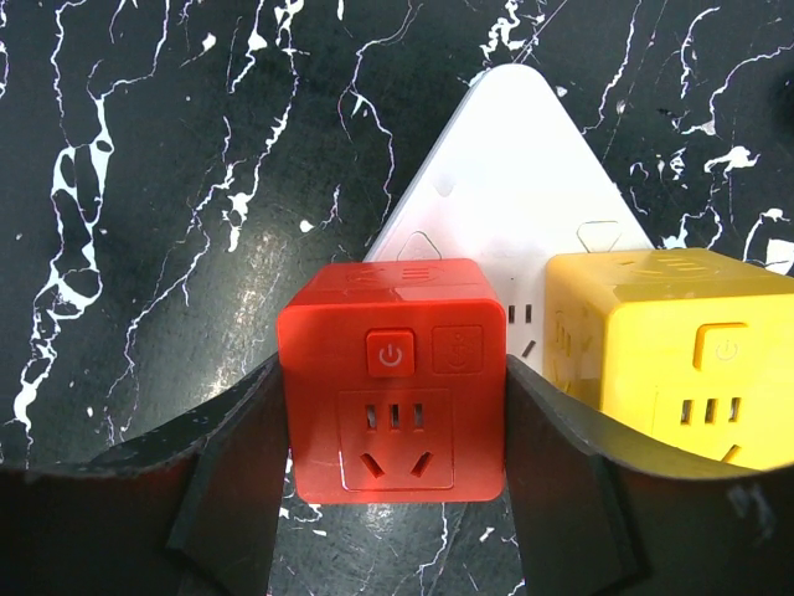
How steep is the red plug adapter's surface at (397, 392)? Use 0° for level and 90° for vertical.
10 degrees.
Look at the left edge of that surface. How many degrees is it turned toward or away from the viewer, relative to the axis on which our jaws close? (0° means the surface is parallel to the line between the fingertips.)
1 degree away.
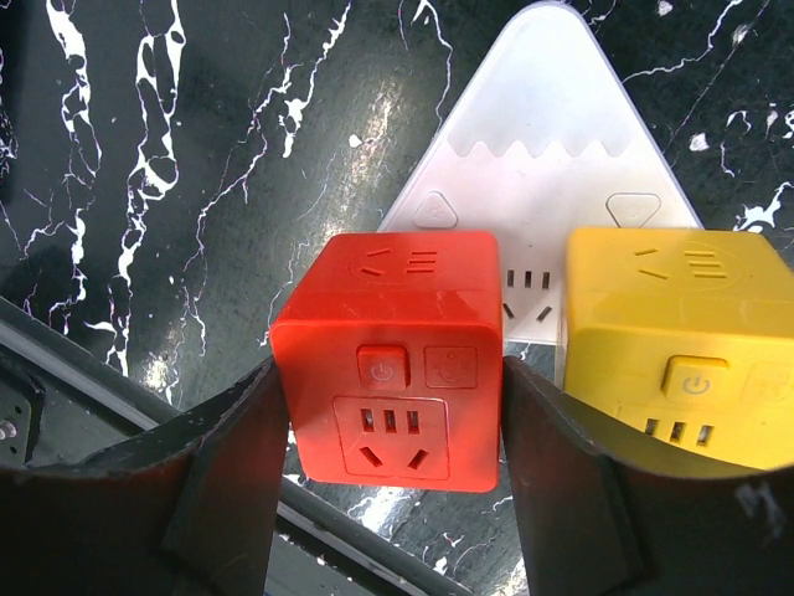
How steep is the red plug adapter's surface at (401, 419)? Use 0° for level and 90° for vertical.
10 degrees.
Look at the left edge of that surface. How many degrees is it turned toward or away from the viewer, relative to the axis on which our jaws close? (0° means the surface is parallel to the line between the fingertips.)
8 degrees away.
